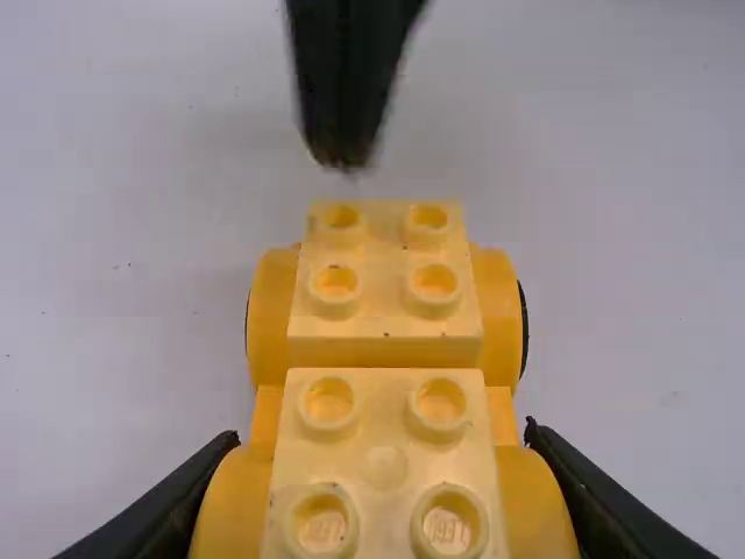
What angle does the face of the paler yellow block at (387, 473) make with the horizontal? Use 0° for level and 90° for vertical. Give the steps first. Normal (right, down, forward): (0.03, -0.62, -0.79)
Up: (-0.01, -0.63, -0.78)
Result: 3°
